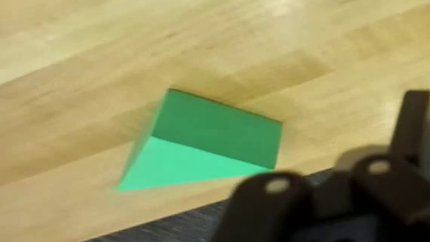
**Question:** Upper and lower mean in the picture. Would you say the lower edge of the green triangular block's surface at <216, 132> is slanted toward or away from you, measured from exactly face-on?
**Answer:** Toward.

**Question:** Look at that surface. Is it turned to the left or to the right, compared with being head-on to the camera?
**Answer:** Right.

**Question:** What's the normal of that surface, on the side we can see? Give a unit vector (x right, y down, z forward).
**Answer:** [0.30, -0.40, -0.87]

